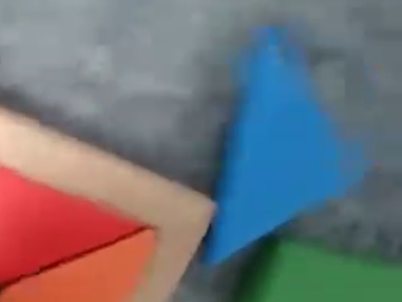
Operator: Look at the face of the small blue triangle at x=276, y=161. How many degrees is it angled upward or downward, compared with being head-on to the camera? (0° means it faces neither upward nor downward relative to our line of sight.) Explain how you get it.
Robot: Normal (right, down, forward): x=0.23, y=0.17, z=-0.96
Result: Down by 12°
